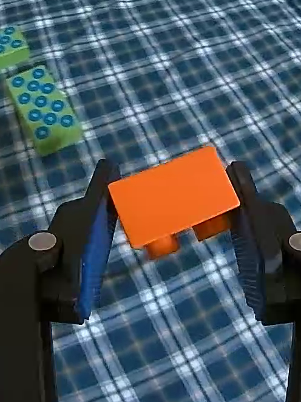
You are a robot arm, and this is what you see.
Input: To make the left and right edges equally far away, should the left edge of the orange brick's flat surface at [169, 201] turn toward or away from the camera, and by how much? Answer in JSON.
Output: {"turn": "toward", "degrees": 8}
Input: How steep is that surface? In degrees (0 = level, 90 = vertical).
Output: 21 deg
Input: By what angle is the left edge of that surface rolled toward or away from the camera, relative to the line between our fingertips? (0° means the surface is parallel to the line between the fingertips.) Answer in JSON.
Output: {"direction": "away", "degrees": 8}
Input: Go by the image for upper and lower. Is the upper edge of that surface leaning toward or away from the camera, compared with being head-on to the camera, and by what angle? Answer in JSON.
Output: {"direction": "away", "degrees": 8}
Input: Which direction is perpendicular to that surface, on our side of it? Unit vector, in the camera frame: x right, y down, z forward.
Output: [-0.18, -0.14, -0.97]
